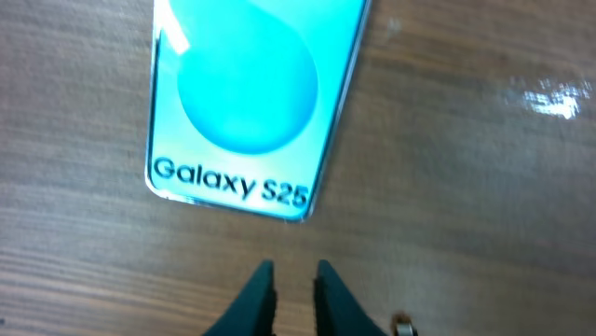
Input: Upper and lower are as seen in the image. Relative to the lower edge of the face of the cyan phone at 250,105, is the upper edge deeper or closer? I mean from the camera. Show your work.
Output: Normal (right, down, forward): (0.01, 0.35, -0.94)
Result: closer
